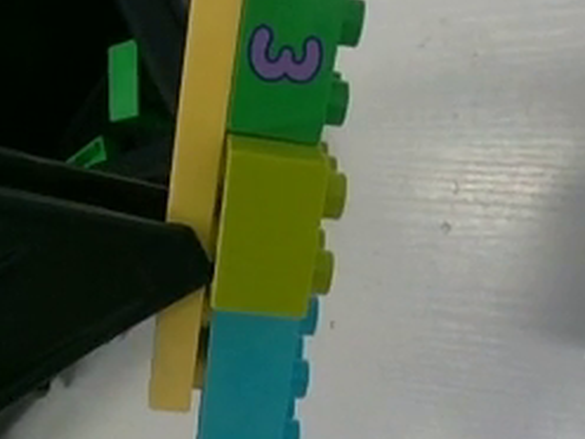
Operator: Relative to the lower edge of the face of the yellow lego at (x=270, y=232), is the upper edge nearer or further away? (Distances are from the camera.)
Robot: nearer
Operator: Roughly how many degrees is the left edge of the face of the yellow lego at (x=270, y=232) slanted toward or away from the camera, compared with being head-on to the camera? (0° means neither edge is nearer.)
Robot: 4 degrees toward
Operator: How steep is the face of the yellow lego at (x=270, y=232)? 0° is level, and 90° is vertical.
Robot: 51 degrees
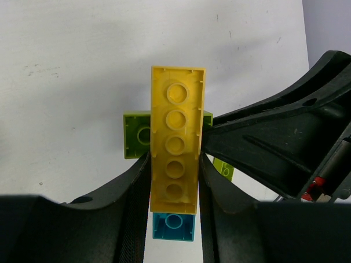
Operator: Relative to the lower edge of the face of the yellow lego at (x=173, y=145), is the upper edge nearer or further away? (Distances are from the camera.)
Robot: nearer
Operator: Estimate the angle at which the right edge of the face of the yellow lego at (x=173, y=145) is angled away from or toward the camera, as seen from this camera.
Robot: 3 degrees toward
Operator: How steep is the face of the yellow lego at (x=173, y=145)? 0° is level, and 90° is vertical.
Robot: 38 degrees
